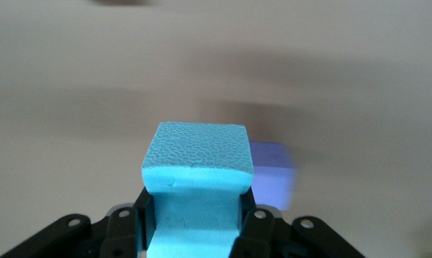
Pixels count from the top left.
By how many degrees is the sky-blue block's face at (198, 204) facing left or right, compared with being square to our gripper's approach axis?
0 deg.
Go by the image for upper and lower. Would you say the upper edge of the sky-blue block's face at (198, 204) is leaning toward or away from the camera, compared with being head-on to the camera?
Toward.
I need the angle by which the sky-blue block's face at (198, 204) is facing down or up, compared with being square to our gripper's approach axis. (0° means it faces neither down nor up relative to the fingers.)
Down by 5 deg.
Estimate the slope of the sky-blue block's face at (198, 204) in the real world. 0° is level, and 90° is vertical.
7 deg.
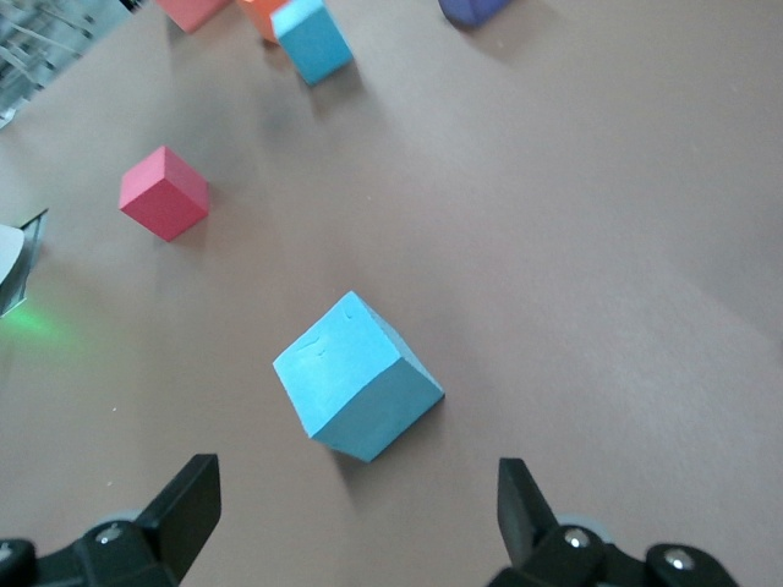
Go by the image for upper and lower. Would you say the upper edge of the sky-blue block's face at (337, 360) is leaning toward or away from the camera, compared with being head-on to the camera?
Away.
